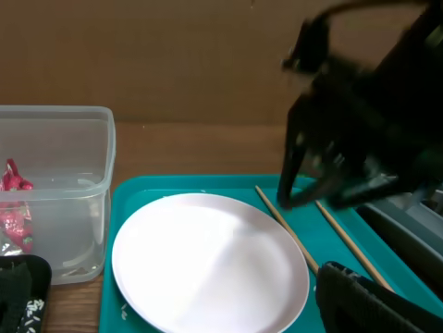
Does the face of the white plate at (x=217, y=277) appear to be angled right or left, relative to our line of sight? right
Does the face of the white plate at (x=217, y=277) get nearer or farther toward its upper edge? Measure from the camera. farther
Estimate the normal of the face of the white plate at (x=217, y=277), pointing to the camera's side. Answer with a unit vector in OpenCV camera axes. [0.16, -0.85, -0.51]
